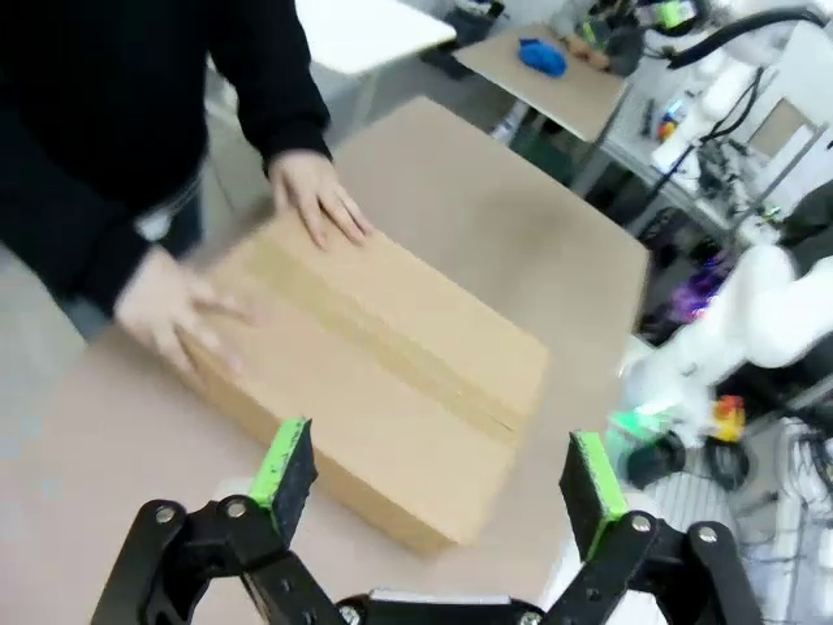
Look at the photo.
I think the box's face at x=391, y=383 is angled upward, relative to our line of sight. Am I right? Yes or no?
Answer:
yes
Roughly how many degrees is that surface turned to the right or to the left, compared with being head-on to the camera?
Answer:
16° right
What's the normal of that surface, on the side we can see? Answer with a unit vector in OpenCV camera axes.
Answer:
x=0.30, y=-0.54, z=-0.79
